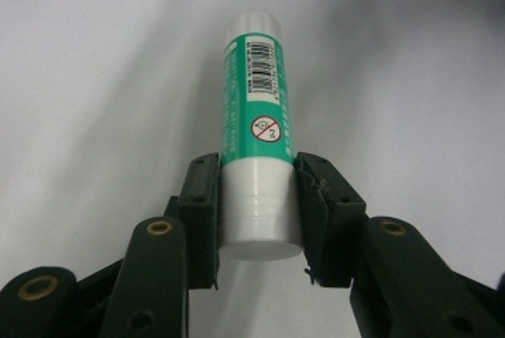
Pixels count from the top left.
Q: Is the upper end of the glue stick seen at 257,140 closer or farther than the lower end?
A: Farther
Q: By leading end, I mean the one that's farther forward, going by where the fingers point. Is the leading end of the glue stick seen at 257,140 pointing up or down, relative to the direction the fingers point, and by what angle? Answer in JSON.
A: {"direction": "up", "degrees": 45}
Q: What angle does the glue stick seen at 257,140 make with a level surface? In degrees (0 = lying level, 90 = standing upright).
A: 6 deg
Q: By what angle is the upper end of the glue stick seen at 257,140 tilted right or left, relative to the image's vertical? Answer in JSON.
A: {"direction": "left", "degrees": 3}
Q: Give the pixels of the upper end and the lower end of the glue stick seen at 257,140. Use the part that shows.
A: 251,12 and 263,259
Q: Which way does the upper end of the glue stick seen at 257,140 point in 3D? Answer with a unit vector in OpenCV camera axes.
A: [-0.03, -0.89, 0.46]
